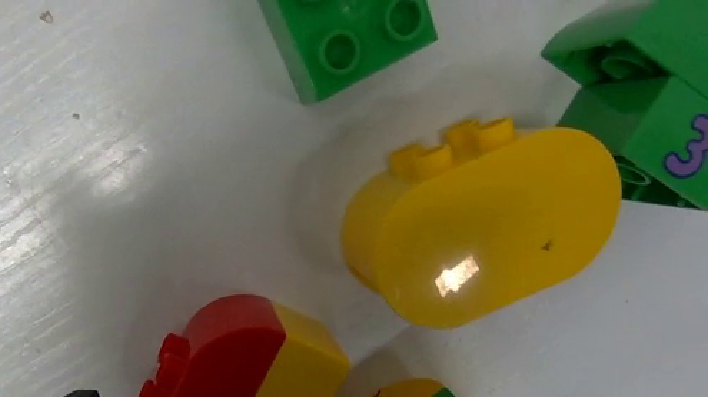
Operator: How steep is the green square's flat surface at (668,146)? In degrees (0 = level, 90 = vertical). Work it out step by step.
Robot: Normal (right, down, forward): [0.25, 0.12, -0.96]
Up: [0.28, 0.11, -0.95]
Result: 2 degrees
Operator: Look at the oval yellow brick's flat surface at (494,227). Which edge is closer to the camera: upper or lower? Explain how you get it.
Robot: Normal (right, down, forward): [0.27, 0.10, -0.96]
Result: upper
